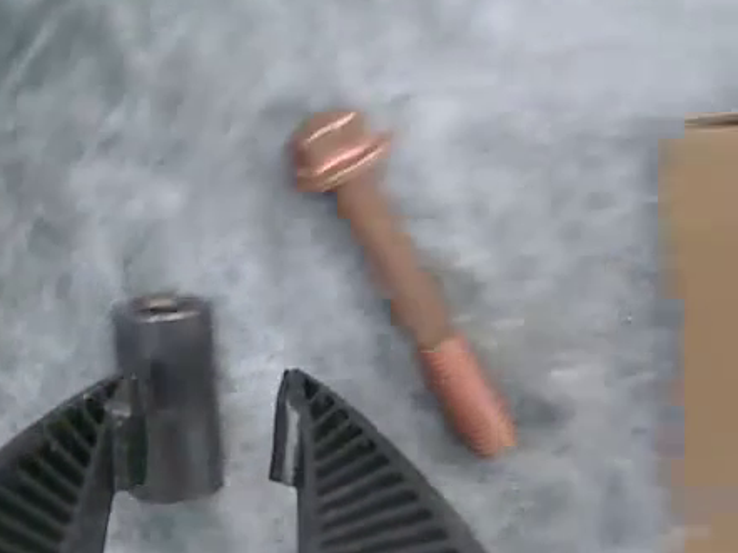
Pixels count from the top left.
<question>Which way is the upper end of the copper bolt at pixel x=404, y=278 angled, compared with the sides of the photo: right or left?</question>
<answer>Left.</answer>
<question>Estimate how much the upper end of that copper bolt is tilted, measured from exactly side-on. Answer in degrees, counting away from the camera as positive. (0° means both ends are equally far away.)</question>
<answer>-20</answer>
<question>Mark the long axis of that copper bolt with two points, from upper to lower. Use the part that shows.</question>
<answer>x=318, y=112 and x=496, y=455</answer>
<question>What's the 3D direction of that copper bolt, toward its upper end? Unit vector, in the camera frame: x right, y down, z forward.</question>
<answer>x=-0.44, y=-0.85, z=-0.30</answer>
